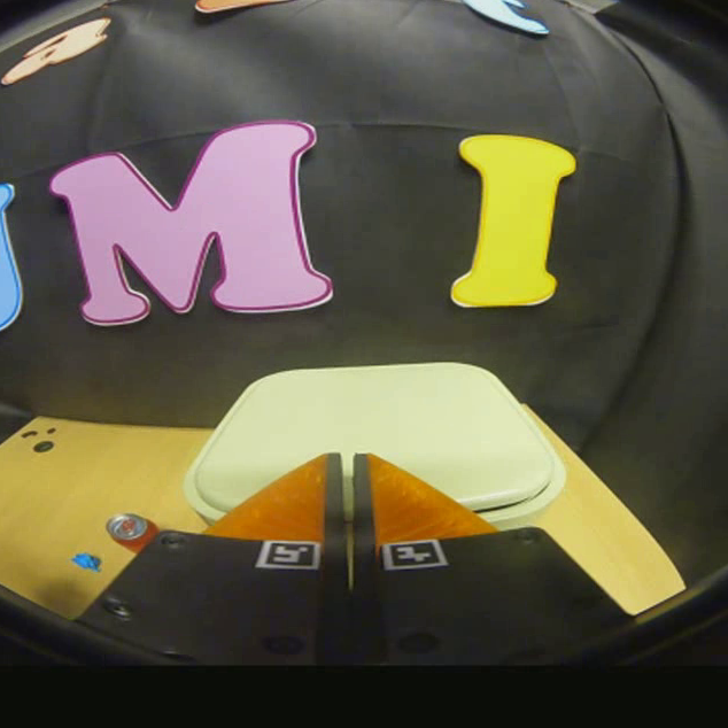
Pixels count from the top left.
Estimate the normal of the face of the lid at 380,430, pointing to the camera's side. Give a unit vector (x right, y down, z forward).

[-0.04, -0.90, -0.44]

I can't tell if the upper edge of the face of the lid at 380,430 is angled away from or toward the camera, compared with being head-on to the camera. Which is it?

away

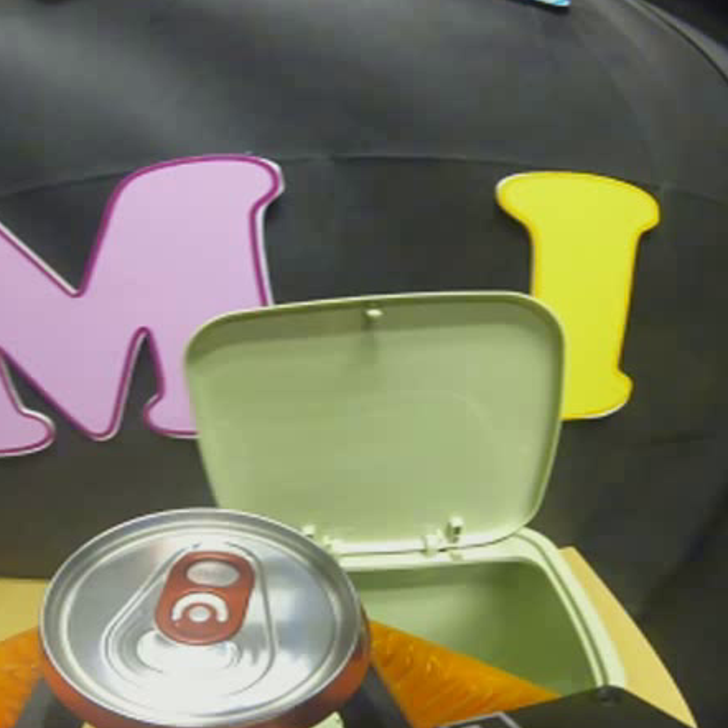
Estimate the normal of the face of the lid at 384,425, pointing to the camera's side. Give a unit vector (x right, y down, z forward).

[0.10, 0.30, -0.95]

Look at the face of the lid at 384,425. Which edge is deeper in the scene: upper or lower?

lower

